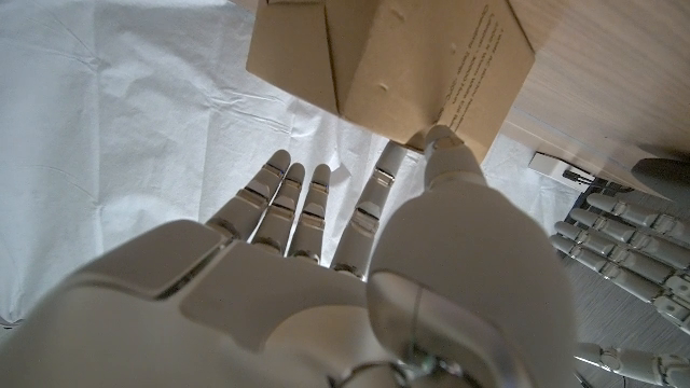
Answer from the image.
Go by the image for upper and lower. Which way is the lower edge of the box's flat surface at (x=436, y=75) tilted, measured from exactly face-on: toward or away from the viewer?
away

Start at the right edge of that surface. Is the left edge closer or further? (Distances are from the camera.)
closer

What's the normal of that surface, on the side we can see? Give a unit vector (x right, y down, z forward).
[0.44, 0.44, -0.78]

